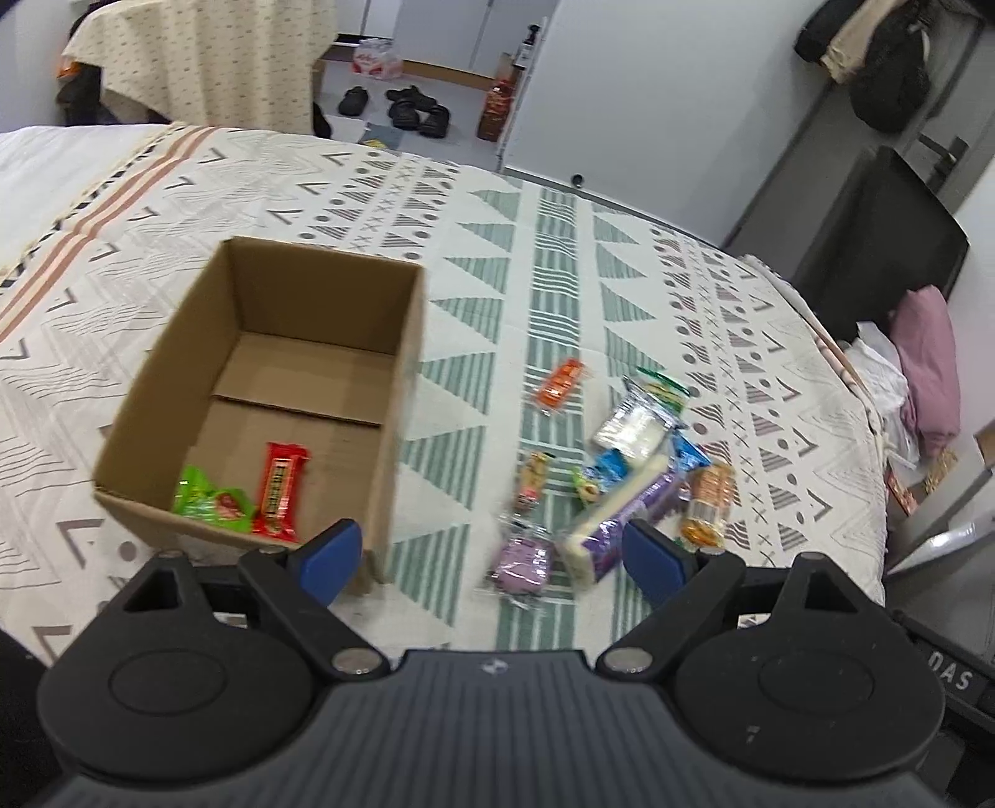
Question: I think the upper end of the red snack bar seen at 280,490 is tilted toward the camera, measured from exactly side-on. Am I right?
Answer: nope

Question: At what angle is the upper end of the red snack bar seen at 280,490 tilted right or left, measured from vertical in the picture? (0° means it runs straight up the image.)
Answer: right by 11 degrees

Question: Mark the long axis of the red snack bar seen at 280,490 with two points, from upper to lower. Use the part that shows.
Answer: 290,443 and 271,538

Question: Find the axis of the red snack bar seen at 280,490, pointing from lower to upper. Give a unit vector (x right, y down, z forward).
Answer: (-0.01, -0.83, 0.56)

